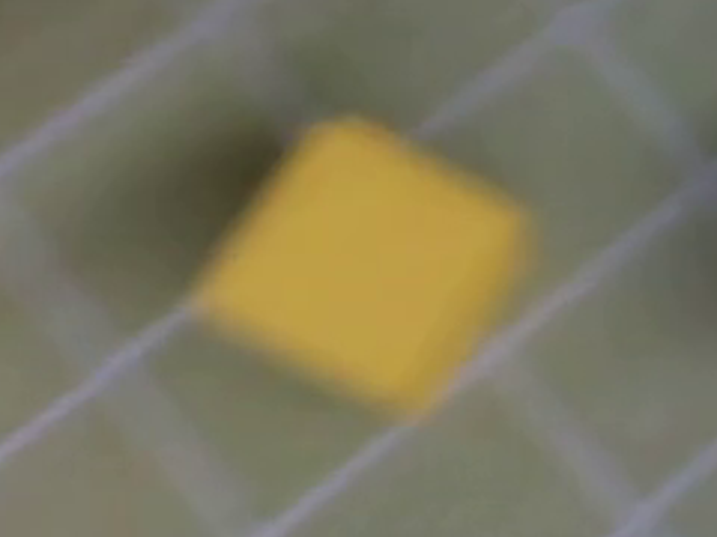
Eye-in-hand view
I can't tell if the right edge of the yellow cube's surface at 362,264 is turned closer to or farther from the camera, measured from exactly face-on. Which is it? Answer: closer to the camera
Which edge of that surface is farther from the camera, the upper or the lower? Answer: the upper edge
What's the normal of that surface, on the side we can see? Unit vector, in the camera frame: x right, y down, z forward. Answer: (-0.16, -0.20, -0.97)
